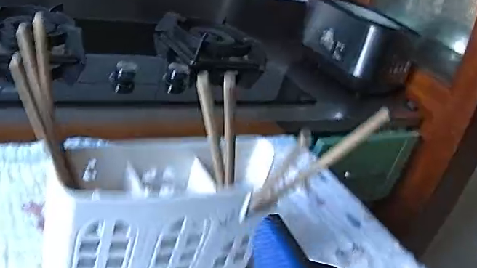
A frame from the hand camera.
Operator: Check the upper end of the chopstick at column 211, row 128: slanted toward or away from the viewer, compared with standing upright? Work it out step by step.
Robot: Ends: upper column 200, row 71; lower column 220, row 185
Axis, lower to upper (right, down, forward): (-0.10, -0.75, -0.65)
Up: (0.28, -0.85, -0.44)
Result: toward
